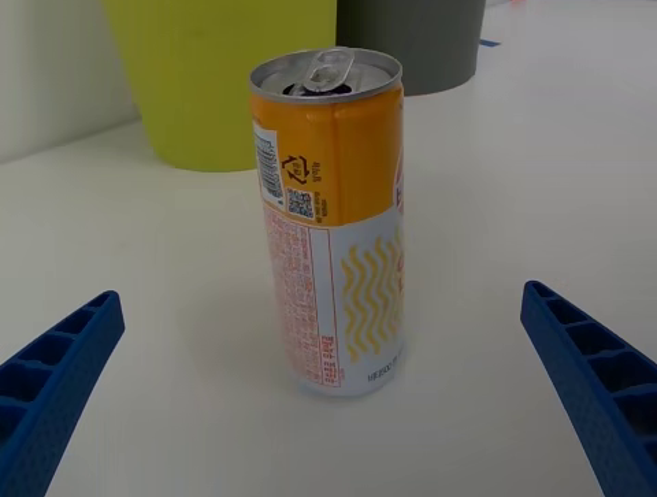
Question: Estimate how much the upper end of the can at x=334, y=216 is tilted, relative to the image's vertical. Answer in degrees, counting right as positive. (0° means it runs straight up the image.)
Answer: -3

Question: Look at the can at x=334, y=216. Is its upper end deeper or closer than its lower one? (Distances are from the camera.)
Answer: closer

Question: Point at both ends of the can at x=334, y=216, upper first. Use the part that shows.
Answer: x=326, y=48 and x=342, y=395

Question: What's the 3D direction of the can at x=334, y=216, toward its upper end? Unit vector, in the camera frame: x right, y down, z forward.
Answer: x=-0.04, y=-0.81, z=-0.59

